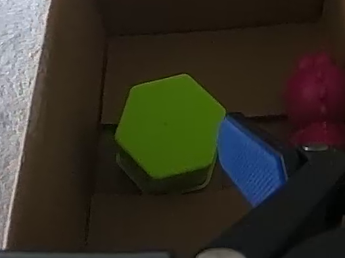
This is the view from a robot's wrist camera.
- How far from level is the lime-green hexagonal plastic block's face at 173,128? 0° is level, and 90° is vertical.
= 15 degrees
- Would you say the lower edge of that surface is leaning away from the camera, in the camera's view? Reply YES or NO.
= NO
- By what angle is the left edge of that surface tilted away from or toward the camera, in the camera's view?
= 1 degree toward the camera
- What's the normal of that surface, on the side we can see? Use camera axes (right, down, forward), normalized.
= [0.01, -0.32, -0.95]
